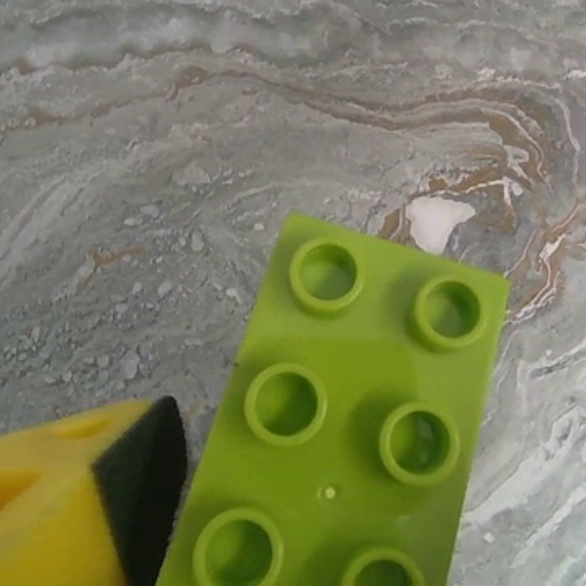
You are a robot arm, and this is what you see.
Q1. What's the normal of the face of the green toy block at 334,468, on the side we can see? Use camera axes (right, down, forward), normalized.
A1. [0.00, -0.23, -0.97]

